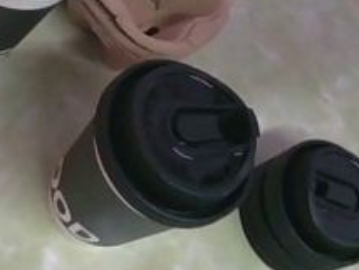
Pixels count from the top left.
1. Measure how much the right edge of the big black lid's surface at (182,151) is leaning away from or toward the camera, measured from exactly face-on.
33° away
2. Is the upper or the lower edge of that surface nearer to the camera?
Lower
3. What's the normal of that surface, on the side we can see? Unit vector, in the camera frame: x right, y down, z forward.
x=0.50, y=-0.38, z=-0.77
